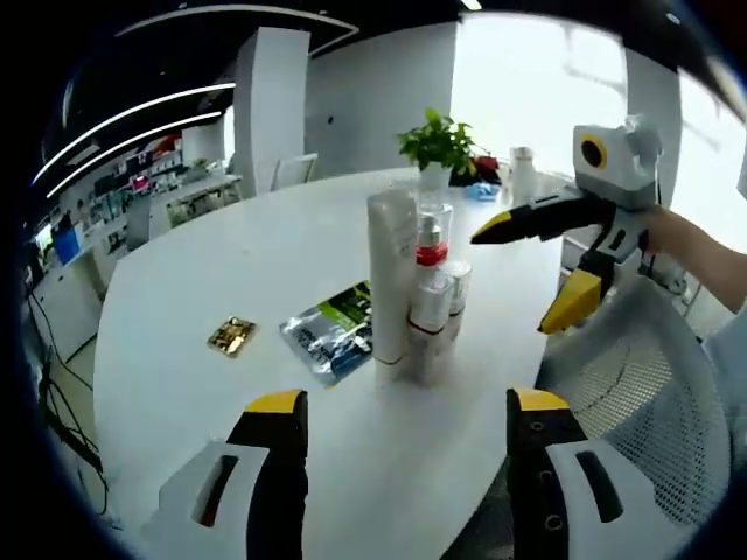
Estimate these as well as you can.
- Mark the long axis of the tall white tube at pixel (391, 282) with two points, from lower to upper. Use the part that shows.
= (387, 374) and (395, 189)
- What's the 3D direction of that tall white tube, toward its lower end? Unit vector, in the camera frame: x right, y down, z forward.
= x=0.00, y=0.87, z=0.49
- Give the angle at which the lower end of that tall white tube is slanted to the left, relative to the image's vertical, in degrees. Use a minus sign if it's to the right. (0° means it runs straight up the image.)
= 2
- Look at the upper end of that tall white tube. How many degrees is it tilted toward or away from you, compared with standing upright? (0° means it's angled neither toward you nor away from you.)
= Away by 4°
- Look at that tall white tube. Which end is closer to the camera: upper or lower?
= Upper
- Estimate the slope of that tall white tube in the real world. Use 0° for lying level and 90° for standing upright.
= 86°
